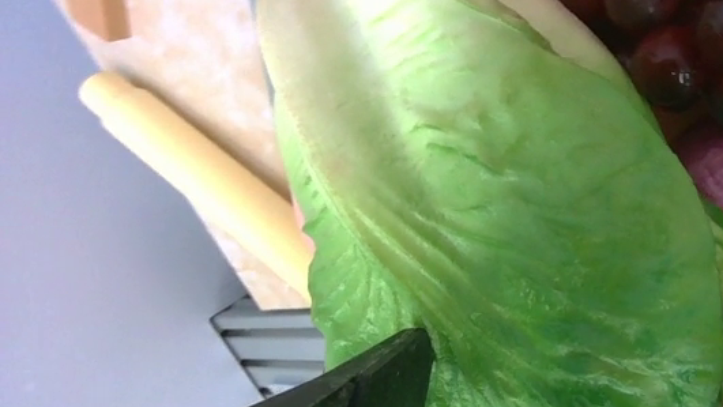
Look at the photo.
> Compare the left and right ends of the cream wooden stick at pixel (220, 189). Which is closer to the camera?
The right end
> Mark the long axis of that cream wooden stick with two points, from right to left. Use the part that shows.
(325, 281) and (90, 76)
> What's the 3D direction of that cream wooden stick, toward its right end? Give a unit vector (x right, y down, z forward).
[0.68, 0.61, -0.41]
